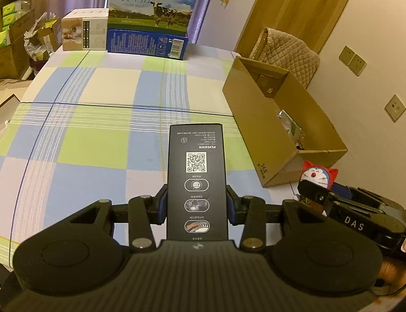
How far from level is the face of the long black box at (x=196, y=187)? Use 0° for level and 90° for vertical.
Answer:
20°
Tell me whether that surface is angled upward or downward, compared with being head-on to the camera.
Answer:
up
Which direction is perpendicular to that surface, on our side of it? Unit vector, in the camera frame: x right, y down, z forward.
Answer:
x=0.02, y=-0.38, z=-0.93
